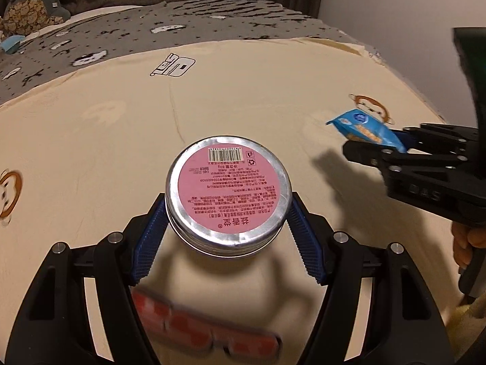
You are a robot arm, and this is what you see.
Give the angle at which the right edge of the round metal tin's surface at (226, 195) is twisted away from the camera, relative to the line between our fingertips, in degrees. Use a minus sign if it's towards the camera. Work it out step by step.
Normal (right, down, forward): x=0.15, y=-0.45, z=-0.88
Line between the fingertips: x=1.00, y=0.00, z=0.08
Result: 5
